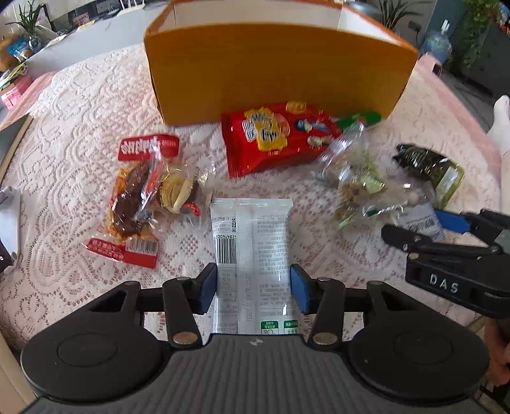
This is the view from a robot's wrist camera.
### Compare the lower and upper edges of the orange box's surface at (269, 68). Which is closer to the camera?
The upper edge.

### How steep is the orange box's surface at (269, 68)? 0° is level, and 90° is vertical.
89 degrees.

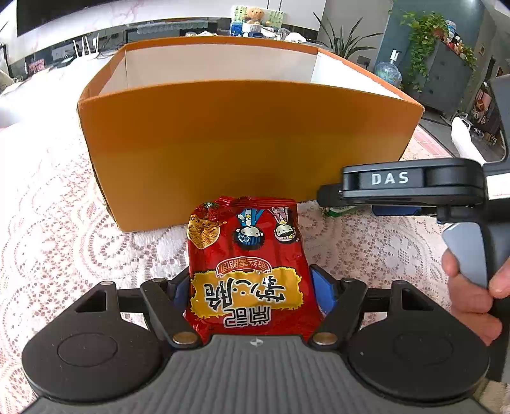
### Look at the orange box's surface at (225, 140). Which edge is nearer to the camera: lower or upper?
The upper edge.

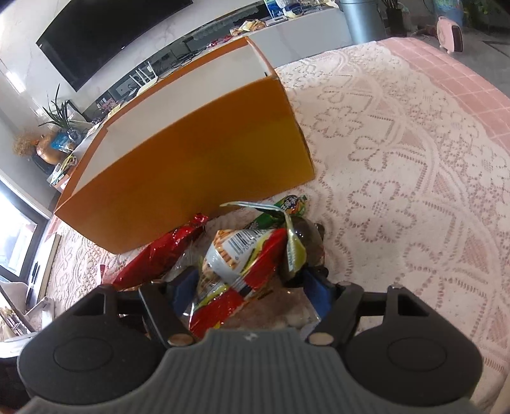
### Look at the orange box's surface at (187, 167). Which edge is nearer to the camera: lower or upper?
The upper edge.

